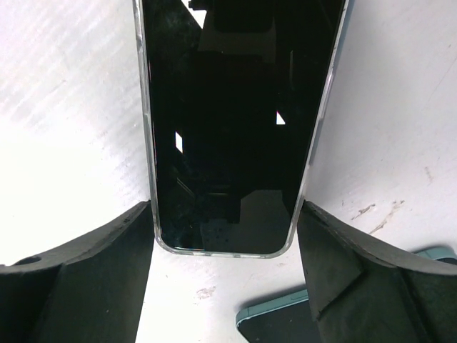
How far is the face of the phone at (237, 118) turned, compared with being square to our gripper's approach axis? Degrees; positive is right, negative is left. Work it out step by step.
Normal (right, down, forward): x=-0.02, y=0.49, z=-0.87
Fingers: x=0.00, y=-0.77, z=0.64
Result: -1

